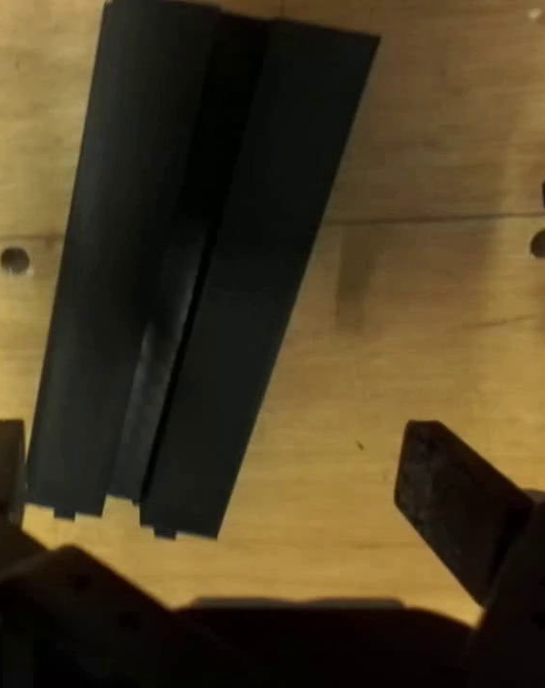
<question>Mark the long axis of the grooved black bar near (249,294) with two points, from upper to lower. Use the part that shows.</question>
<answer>(329,28) and (177,535)</answer>
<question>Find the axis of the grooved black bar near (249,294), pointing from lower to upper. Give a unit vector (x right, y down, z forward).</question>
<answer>[0.28, -0.90, -0.34]</answer>
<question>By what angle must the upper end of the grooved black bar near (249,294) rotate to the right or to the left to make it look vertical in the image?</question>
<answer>Turn it left by 17°</answer>
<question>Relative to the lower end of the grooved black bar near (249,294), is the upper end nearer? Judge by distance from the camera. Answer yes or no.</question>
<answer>Yes</answer>
